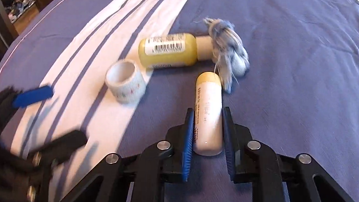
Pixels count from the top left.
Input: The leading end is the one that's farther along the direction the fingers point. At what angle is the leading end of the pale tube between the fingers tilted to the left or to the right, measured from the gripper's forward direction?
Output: 0 degrees
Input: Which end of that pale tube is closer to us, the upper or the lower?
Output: The lower end
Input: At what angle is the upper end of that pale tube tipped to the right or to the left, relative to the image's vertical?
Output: 0 degrees
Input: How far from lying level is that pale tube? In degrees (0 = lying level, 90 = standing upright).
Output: 0 degrees
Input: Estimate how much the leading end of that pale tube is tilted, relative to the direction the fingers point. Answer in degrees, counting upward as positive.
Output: 34
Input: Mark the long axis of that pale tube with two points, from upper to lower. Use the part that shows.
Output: 208,71 and 208,156
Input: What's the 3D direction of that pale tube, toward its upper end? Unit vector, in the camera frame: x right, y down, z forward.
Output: (0.10, -0.85, 0.51)
